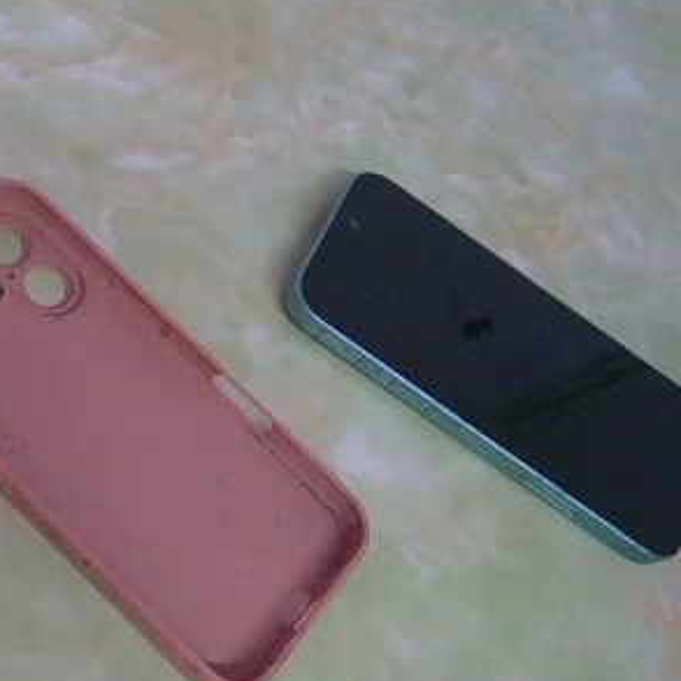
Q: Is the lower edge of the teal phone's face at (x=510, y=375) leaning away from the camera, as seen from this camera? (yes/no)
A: No.
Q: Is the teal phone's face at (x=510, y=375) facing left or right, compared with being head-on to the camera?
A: Right.
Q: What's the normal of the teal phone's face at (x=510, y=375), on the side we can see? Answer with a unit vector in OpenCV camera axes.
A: [0.57, -0.45, -0.69]
